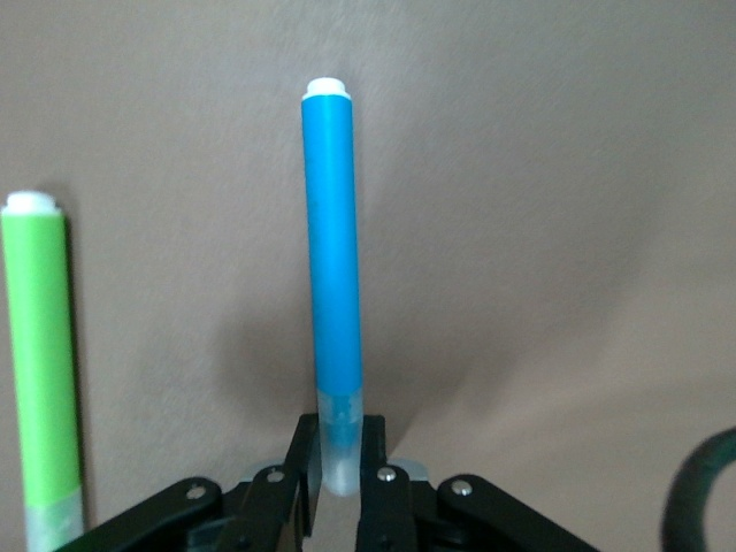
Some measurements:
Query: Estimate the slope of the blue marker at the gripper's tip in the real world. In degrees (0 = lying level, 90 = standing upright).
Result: 2 degrees
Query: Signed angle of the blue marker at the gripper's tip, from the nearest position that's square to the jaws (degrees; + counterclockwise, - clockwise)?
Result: 2
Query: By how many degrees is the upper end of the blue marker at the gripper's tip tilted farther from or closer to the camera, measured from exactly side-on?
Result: closer by 10 degrees
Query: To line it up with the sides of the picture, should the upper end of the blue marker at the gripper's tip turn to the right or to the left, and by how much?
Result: turn it right by 3 degrees
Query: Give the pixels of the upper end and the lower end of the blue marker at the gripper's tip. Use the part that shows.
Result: x=324, y=78 and x=345, y=495
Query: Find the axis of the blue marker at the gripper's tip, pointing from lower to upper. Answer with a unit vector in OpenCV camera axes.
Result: x=-0.04, y=-0.99, z=-0.13
